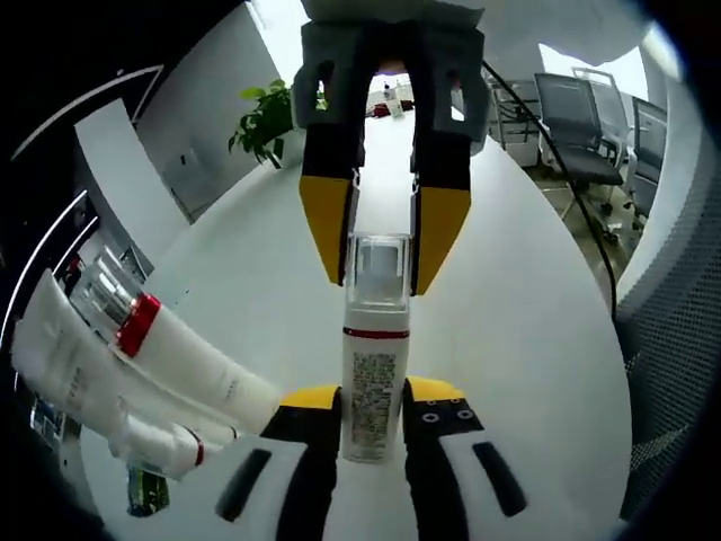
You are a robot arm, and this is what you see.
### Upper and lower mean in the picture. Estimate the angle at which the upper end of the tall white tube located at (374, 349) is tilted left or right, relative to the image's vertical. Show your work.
Ends: upper (378, 234); lower (368, 462)
Result: 3° right

